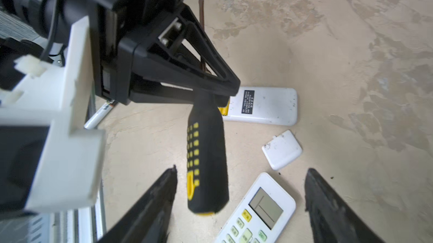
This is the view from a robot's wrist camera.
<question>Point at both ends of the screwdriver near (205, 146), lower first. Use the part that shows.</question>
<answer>(208, 214) and (203, 89)</answer>
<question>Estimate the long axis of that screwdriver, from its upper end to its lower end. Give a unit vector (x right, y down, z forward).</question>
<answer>x=0.08, y=0.95, z=-0.30</answer>
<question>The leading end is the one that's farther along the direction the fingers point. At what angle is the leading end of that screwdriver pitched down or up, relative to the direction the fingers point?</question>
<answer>34° up</answer>
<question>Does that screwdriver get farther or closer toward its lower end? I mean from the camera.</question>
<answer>Closer</answer>
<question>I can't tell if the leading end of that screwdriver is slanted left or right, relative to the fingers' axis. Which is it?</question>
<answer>Left</answer>
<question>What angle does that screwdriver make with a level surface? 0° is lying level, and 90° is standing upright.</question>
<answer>1°</answer>
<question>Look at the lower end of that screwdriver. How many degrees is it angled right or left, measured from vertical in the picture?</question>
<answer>2° right</answer>
